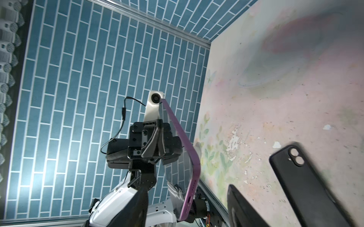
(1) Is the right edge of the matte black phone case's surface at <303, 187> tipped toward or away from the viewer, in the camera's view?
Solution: toward
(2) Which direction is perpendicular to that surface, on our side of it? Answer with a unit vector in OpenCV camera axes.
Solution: x=-0.93, y=-0.18, z=-0.32
